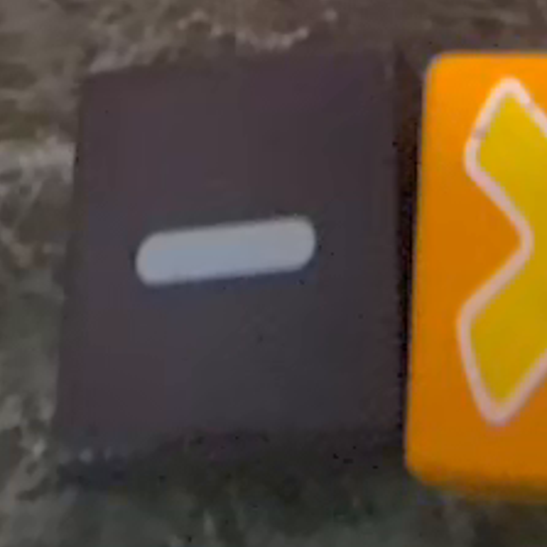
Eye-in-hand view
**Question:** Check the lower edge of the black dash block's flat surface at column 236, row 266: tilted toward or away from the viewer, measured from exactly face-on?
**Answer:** Toward.

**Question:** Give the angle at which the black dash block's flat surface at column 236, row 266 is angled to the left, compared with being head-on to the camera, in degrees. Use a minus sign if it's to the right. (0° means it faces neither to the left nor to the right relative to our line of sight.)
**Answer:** 17

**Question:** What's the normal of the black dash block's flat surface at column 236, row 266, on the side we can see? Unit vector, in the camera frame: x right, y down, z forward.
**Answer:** [-0.27, -0.15, -0.95]

